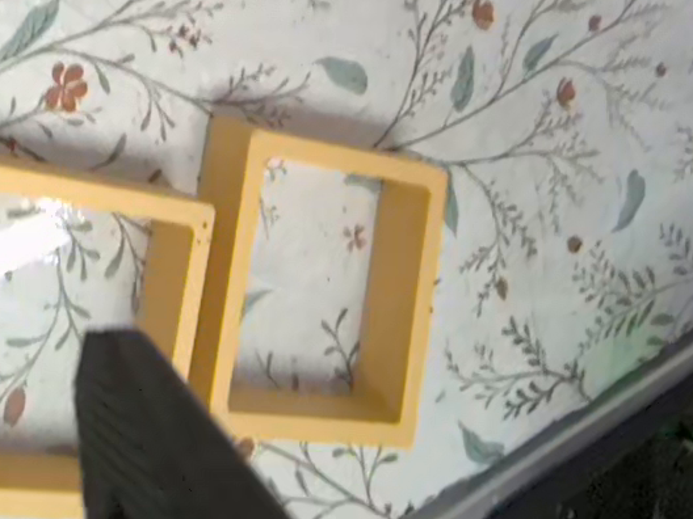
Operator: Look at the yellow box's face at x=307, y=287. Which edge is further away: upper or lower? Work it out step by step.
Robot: Normal (right, down, forward): [0.70, 0.27, -0.65]
Result: lower
